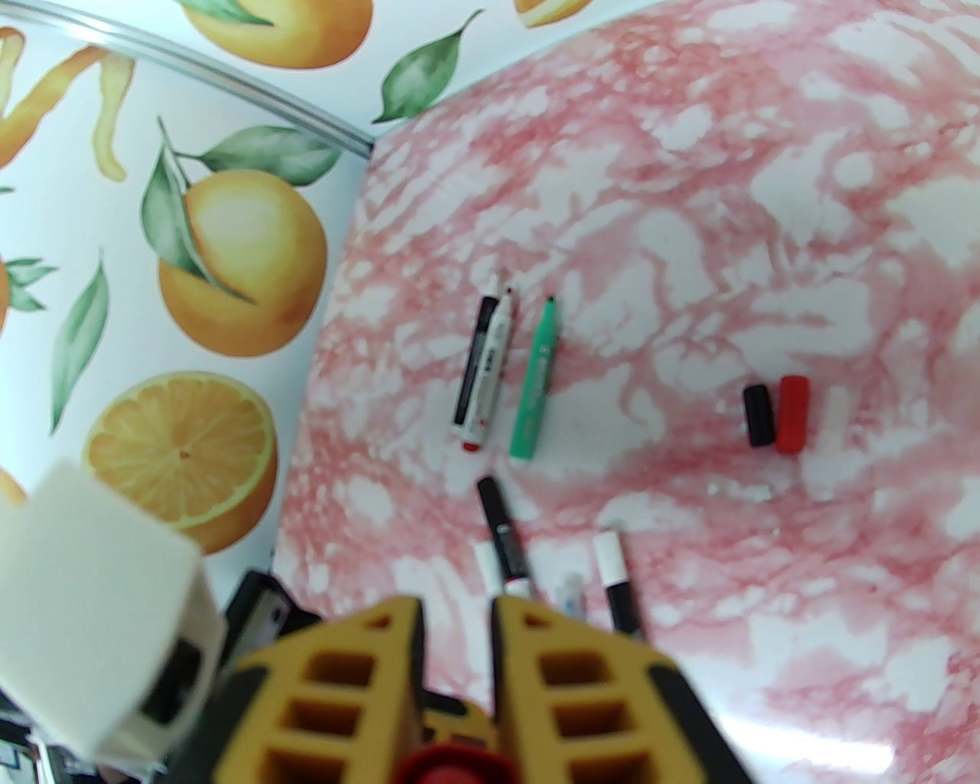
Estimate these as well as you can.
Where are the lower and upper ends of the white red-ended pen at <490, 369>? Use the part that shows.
<469, 451> and <509, 287>

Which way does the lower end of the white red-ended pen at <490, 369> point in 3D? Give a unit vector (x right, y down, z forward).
(-0.24, 0.97, -0.10)

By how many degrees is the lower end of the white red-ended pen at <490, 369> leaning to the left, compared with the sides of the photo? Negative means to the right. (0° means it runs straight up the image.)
14

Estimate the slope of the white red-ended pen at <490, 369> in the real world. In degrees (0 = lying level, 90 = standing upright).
1°

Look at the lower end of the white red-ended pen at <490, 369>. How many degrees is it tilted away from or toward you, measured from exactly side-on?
9° toward me

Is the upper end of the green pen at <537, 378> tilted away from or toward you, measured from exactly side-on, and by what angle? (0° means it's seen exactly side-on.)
10° away from me

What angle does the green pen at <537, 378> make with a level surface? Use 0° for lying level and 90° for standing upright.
1°

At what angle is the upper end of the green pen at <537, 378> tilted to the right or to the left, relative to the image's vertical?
12° to the right

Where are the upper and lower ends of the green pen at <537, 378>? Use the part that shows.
<553, 296> and <520, 459>

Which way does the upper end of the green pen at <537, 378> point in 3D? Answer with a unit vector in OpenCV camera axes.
(0.21, -0.97, 0.12)

